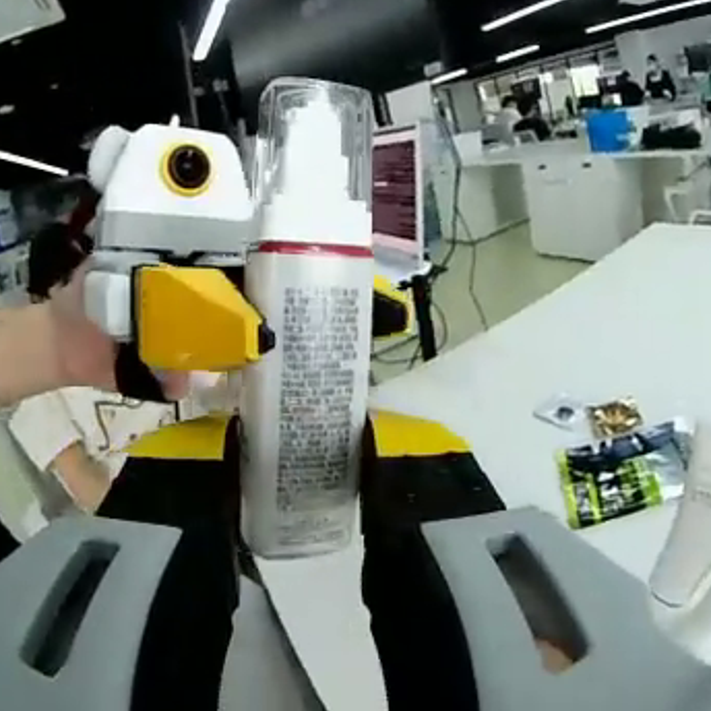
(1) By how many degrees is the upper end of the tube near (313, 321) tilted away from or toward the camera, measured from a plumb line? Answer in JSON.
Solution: {"direction": "away", "degrees": 10}
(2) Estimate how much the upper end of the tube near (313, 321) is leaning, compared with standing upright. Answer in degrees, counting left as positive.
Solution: -17
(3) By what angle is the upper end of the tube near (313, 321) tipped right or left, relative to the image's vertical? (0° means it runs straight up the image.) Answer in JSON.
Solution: {"direction": "right", "degrees": 2}
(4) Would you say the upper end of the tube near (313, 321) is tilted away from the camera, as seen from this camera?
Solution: no
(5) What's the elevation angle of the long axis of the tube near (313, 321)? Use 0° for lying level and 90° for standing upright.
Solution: 71°
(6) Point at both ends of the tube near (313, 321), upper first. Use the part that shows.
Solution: (322, 80) and (301, 559)
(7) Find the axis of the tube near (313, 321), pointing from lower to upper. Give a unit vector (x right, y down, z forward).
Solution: [0.05, -0.96, -0.26]
